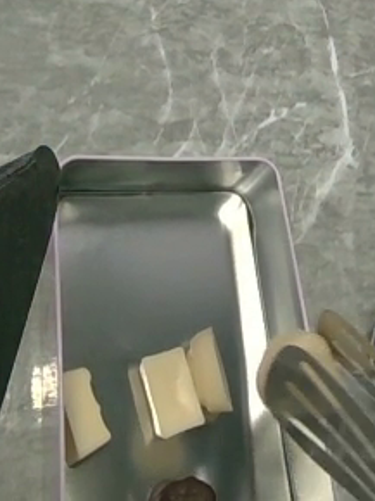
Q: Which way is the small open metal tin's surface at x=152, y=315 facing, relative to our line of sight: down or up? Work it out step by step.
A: Normal (right, down, forward): x=0.27, y=-0.32, z=-0.91
Result: up
